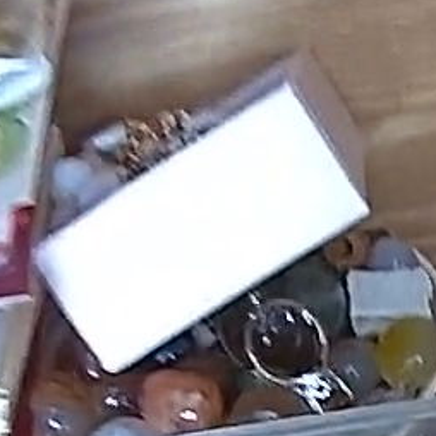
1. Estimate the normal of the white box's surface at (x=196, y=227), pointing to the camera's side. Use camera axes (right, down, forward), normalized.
x=-0.08, y=0.33, z=-0.94
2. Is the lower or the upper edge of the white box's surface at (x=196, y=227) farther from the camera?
the lower edge
